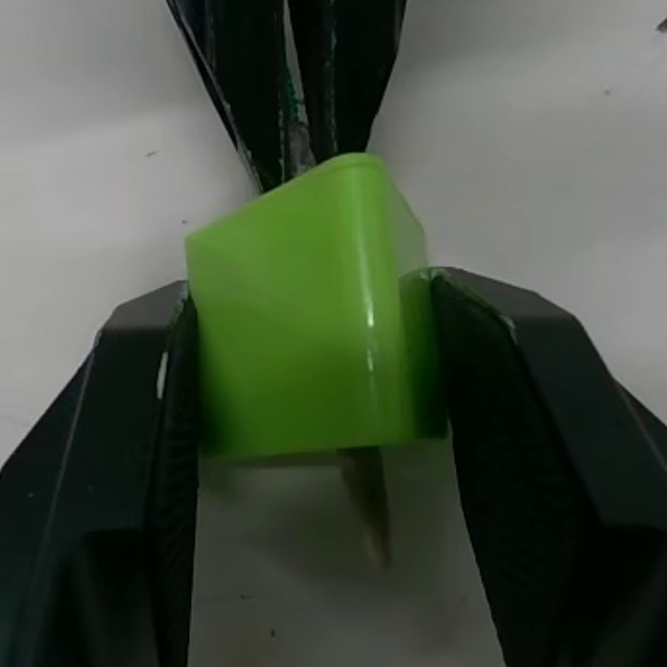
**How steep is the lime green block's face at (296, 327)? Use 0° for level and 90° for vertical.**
43°.

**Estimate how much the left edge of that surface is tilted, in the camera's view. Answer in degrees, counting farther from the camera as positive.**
38

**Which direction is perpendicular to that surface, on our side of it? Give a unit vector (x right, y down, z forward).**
(-0.58, -0.07, -0.81)

